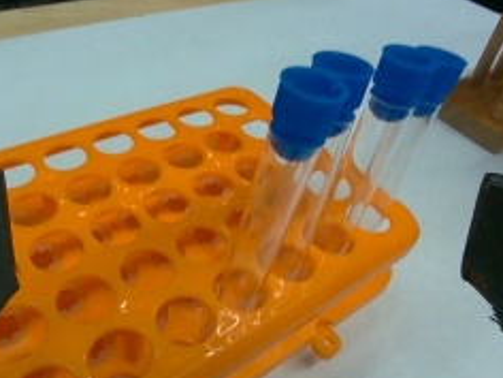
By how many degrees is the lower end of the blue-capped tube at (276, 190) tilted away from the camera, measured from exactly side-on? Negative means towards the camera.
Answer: 43
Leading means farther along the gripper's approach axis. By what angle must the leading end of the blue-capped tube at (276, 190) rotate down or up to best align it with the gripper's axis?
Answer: Turn it 67 degrees up.
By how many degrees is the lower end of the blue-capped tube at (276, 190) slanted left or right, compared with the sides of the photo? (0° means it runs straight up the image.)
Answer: 20 degrees left.
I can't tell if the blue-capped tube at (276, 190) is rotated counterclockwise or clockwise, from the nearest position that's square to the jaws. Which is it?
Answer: Clockwise.
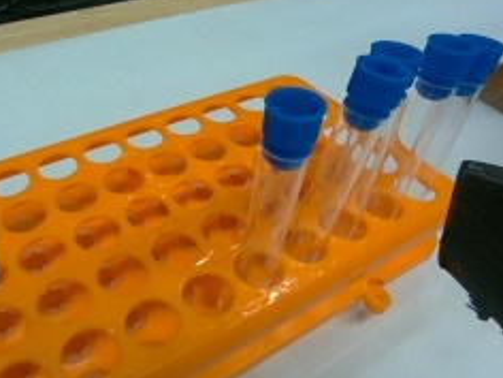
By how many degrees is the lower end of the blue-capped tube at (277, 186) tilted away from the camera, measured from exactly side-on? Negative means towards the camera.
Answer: 50
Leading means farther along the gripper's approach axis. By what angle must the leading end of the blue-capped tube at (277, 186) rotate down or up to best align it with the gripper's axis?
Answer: Turn it 62 degrees up.
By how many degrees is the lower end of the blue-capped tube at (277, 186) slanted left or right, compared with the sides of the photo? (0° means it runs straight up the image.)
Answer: 14 degrees left.
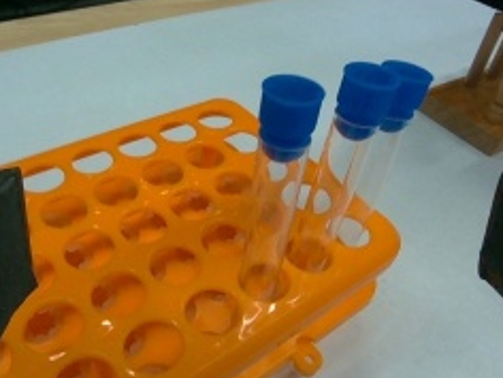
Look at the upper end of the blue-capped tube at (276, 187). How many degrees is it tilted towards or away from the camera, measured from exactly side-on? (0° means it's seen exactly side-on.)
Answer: 42 degrees towards.
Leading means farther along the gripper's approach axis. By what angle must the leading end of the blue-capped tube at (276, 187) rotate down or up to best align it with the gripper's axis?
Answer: Turn it 70 degrees up.
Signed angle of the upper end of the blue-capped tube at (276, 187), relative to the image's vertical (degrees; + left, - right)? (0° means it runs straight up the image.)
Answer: -9
